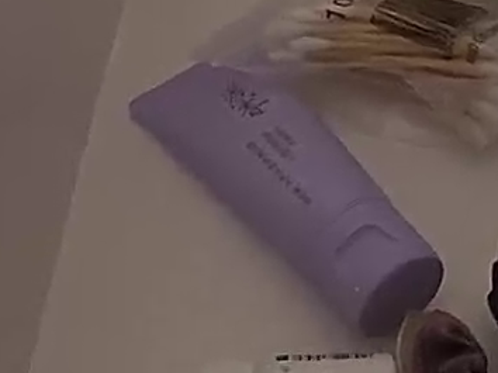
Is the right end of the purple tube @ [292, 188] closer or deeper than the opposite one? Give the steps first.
Ends: right [420, 311]; left [162, 68]
Axis, left to right (right, down, forward): [0.55, 0.54, -0.64]
Result: closer
